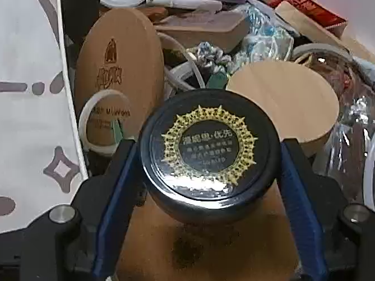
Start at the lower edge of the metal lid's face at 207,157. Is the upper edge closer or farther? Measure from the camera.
Farther

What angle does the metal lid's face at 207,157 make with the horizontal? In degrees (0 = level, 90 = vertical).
10 degrees

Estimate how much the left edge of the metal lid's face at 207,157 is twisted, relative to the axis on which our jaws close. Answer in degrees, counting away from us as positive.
1

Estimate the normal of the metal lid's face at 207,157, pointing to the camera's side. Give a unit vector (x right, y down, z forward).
(-0.04, -0.48, -0.88)

